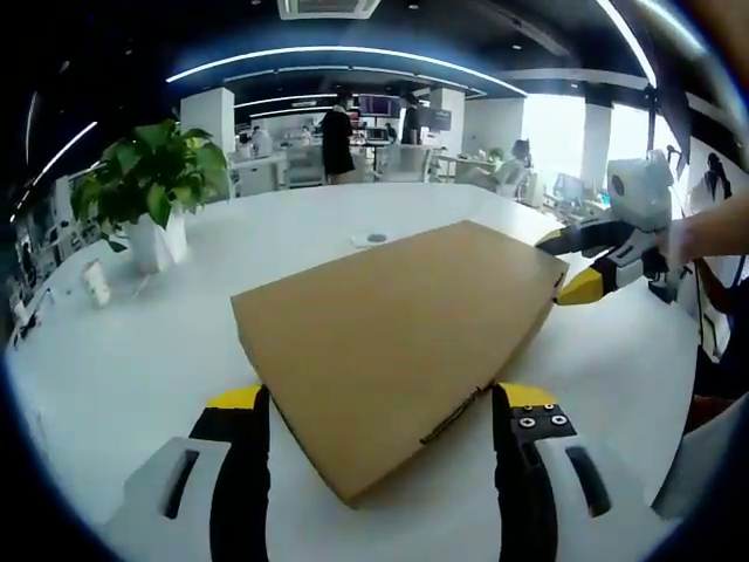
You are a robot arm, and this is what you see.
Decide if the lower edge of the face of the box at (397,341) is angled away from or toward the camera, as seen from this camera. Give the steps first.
Normal (right, down, forward): [0.02, -0.83, -0.56]
Result: toward the camera
